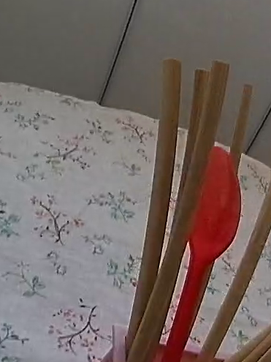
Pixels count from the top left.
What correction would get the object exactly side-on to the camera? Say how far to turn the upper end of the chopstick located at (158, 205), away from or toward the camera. turn it away from the camera by 5 degrees
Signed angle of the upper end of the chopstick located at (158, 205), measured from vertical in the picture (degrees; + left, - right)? -8
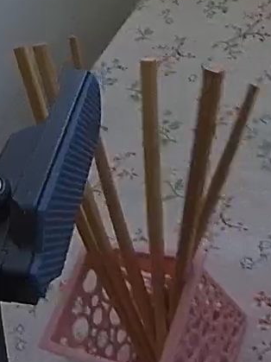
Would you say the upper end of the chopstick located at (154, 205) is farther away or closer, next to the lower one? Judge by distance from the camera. closer
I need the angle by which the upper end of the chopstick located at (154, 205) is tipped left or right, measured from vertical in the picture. left by 3 degrees
